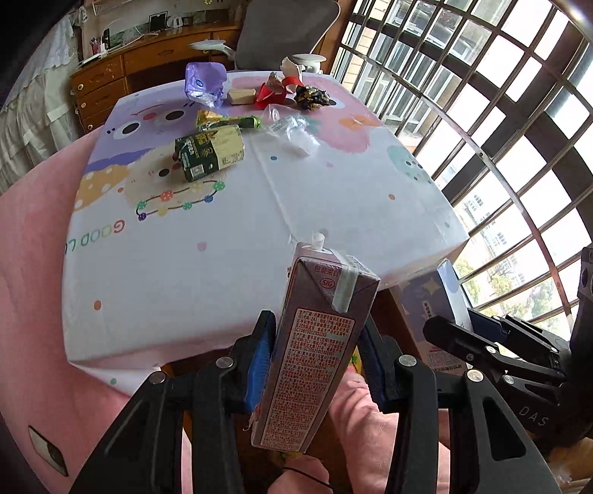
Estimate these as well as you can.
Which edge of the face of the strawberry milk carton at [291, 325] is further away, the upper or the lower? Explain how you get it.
Normal (right, down, forward): [0.03, 0.15, -0.99]
Result: the lower edge
